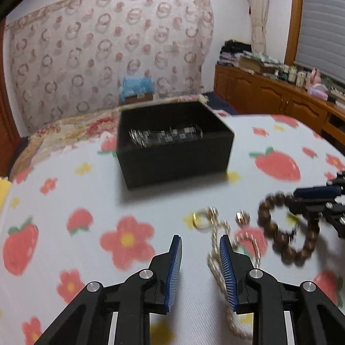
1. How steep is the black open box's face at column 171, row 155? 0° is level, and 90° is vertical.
89°
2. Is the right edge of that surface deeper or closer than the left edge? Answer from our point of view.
deeper
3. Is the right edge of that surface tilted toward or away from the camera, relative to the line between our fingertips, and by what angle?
away by 19°
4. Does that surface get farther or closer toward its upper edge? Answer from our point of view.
closer
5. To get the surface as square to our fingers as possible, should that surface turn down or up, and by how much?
turn it up by 35°
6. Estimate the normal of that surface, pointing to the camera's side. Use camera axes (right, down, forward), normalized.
(0.22, 0.64, -0.74)
